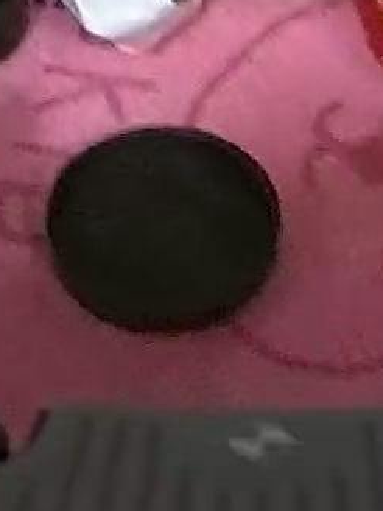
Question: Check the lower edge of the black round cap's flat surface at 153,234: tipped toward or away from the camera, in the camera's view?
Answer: toward the camera

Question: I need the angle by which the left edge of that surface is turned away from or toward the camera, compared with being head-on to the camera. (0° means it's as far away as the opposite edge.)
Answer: 5 degrees away from the camera

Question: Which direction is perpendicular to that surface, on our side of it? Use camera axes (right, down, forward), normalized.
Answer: [-0.05, -0.51, -0.86]

